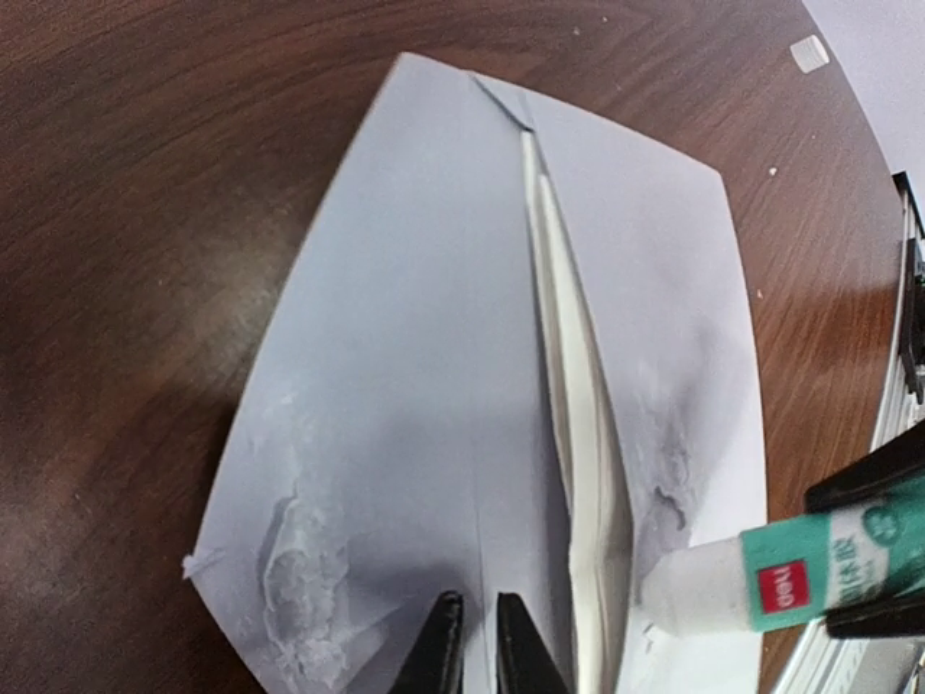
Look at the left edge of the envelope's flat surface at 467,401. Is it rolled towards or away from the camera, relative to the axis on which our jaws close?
towards the camera

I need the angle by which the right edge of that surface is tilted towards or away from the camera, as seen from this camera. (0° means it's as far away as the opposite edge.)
away from the camera by 27°

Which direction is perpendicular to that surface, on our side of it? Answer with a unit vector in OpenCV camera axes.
x=0.44, y=-0.15, z=-0.89

